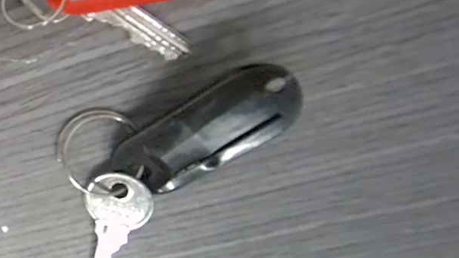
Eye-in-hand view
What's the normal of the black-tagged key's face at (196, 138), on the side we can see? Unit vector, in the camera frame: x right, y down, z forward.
x=0.14, y=0.58, z=-0.80

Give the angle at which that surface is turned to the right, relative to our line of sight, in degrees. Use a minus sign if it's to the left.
7

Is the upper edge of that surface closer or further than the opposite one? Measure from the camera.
closer

